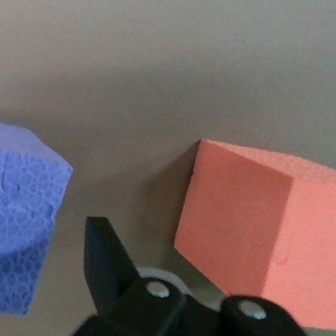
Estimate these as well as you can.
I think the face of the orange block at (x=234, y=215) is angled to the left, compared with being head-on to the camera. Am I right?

yes

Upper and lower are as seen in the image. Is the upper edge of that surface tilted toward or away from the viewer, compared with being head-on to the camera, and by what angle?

away by 7°

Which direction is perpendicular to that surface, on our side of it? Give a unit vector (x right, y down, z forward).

(-0.82, -0.13, -0.56)

